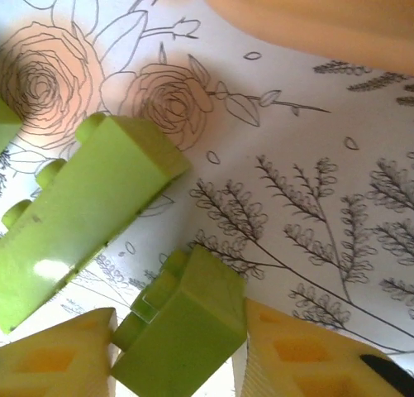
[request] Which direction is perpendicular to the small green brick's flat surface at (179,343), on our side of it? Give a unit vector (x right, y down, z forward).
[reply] [0.00, 0.22, -0.98]
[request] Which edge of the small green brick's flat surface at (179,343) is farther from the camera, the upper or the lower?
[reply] lower
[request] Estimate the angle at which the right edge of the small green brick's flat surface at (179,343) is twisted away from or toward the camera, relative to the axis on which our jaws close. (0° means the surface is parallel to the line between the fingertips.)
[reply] toward by 7°
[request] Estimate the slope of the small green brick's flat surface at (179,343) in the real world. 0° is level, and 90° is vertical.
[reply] 6°
